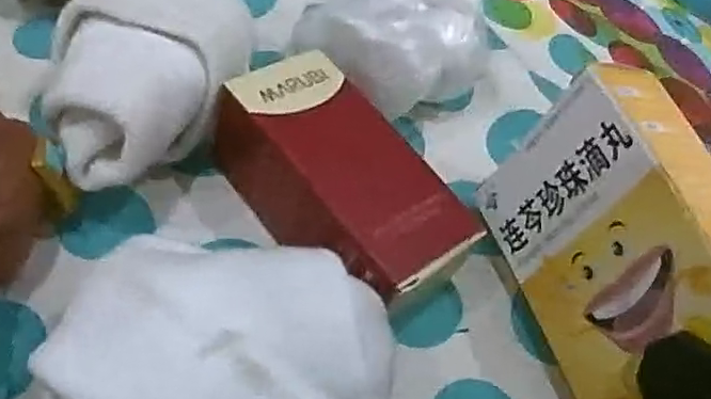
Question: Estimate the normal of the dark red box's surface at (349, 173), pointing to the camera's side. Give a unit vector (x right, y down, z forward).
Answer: [0.28, -0.56, -0.78]

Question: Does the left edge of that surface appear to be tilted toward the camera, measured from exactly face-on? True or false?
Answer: true

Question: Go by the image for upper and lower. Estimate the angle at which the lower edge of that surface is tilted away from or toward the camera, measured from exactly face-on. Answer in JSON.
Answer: {"direction": "toward", "degrees": 38}

